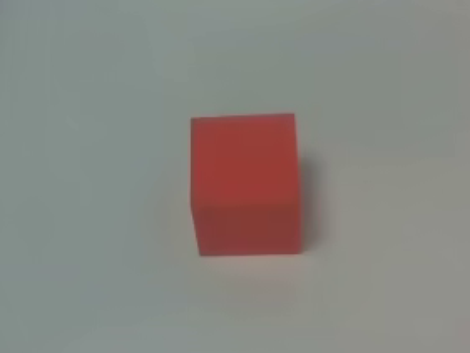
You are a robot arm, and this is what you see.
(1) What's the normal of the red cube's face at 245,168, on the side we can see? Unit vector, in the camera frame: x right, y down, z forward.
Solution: (-0.04, -0.56, -0.83)
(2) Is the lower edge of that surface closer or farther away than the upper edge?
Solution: closer
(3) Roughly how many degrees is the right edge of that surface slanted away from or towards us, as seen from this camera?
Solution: 2 deg towards us
